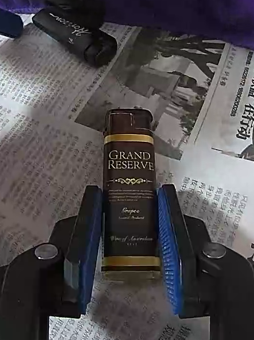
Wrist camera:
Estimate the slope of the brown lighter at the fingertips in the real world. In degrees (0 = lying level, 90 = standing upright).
4°
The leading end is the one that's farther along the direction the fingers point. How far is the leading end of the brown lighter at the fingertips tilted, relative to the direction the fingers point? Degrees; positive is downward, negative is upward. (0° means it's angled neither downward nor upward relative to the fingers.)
-43
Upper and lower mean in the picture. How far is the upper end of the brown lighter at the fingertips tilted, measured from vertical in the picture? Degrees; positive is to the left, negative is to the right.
-1
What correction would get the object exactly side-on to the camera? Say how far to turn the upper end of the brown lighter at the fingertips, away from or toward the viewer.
Turn it 20° toward the viewer
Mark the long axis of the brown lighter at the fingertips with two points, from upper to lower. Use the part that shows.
(130, 108) and (127, 276)
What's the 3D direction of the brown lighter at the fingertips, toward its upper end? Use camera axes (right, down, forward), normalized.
x=0.02, y=-0.92, z=0.38
